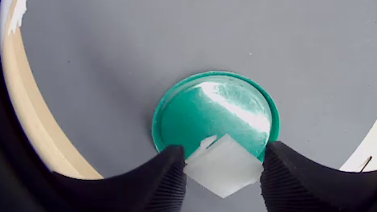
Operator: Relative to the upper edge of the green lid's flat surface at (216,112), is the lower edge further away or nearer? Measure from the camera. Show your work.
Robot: Normal (right, down, forward): [-0.01, 0.19, -0.98]
Result: Further away.
